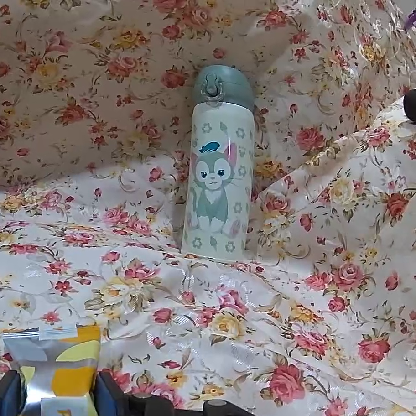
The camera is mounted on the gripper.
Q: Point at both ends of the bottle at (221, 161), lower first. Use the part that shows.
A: (210, 258) and (224, 65)
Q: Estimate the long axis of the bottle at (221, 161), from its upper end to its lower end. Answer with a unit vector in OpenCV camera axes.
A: x=-0.14, y=0.99, z=-0.01
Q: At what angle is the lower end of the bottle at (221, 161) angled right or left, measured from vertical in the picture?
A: Left by 4°
